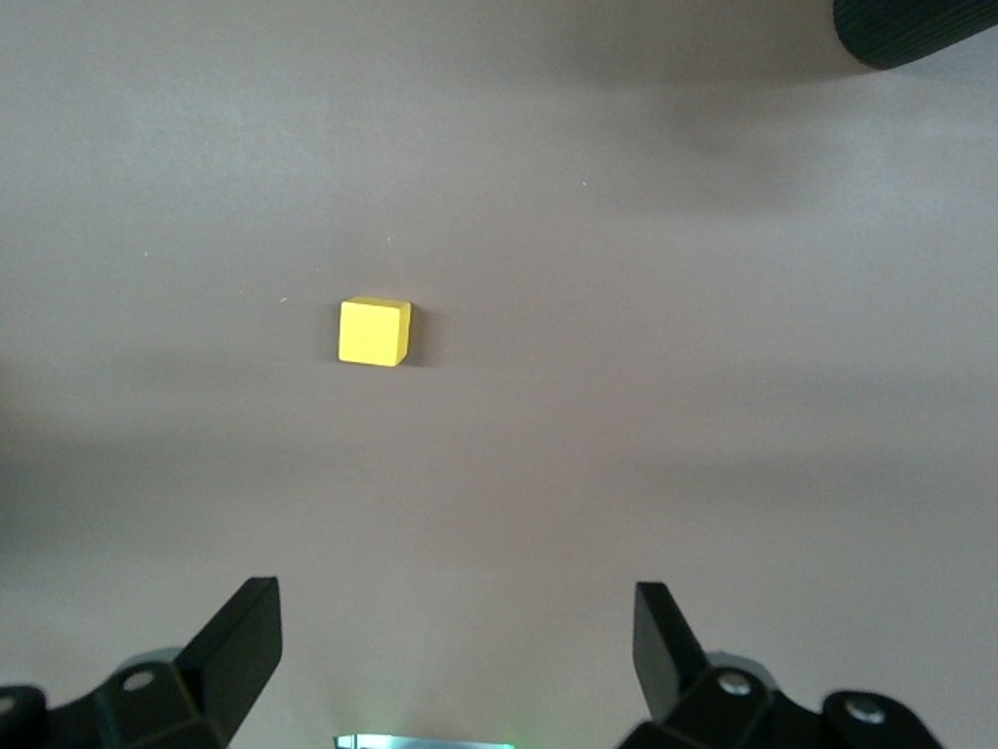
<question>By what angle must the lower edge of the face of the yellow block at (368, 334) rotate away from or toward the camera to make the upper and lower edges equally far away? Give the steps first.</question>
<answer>Normal (right, down, forward): (-0.03, 0.19, -0.98)
Result: Turn it 8° toward the camera</answer>
